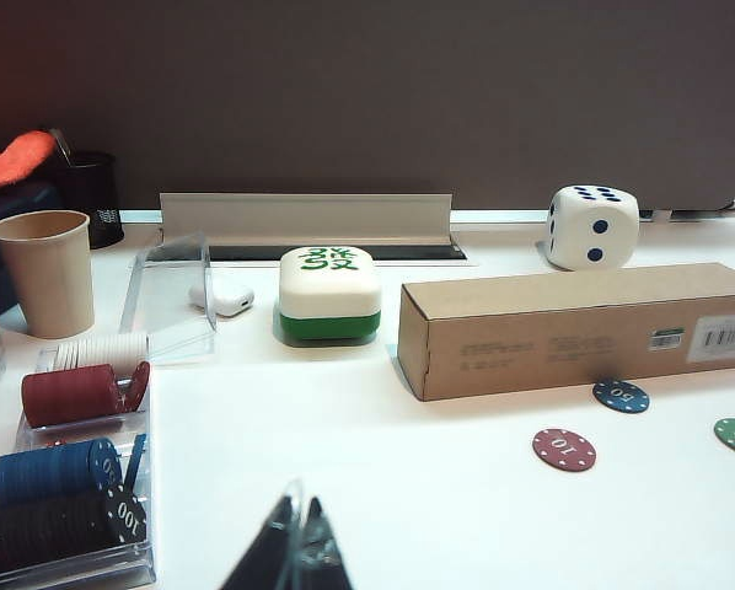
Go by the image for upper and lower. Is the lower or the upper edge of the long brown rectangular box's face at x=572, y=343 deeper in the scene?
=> Lower
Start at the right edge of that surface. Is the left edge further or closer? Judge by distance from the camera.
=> Closer
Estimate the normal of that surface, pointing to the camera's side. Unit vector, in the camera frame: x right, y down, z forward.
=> (0.23, 0.39, -0.89)
